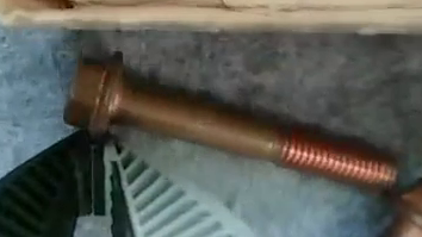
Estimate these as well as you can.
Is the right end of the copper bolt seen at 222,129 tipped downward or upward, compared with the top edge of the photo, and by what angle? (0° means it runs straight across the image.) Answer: 15 degrees down
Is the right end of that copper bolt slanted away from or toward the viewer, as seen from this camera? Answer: Away
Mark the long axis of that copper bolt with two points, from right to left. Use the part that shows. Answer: 396,177 and 71,88
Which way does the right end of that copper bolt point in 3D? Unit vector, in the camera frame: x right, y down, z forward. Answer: [0.95, 0.26, 0.18]
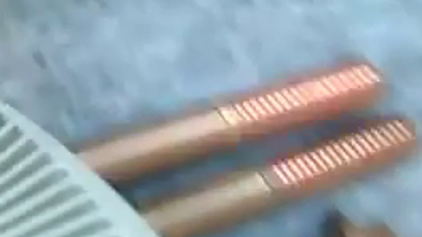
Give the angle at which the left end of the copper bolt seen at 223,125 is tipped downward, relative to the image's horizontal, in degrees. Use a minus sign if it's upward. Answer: 18
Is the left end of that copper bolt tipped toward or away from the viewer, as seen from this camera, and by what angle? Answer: 12 degrees toward
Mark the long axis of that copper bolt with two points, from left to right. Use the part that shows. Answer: 84,170 and 380,75
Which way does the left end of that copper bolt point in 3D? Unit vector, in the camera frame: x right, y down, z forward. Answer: [-0.92, 0.34, -0.19]
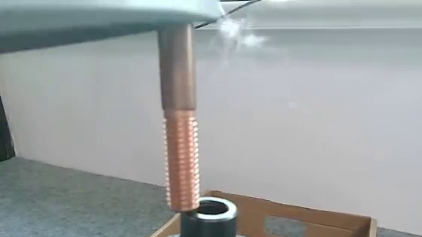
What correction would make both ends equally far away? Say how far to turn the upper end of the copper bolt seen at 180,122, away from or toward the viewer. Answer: Turn it 2 degrees toward the viewer
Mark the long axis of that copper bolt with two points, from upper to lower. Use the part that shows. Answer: 177,24 and 182,211
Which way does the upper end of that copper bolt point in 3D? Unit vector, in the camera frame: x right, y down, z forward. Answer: [0.00, -1.00, 0.04]
